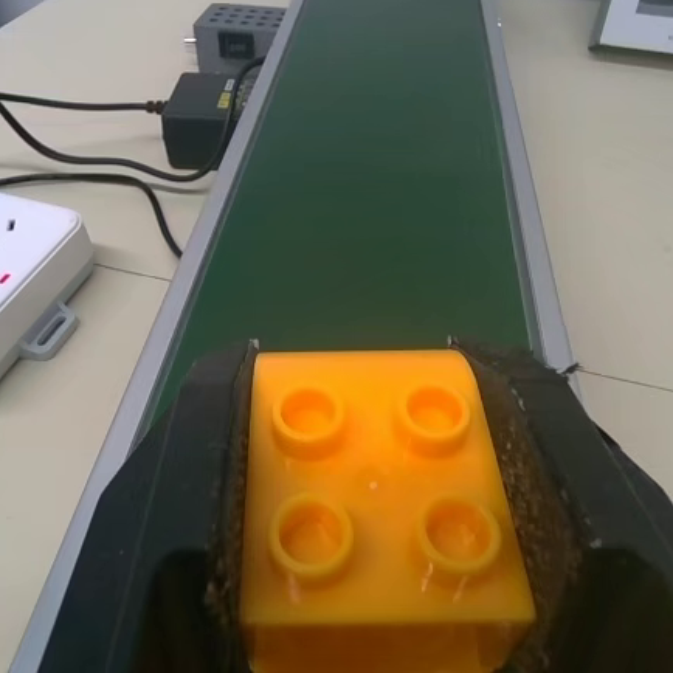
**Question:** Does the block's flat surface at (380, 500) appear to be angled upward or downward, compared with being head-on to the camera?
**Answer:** up

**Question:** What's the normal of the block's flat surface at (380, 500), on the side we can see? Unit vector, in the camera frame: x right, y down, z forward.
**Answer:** [0.03, -0.68, -0.73]

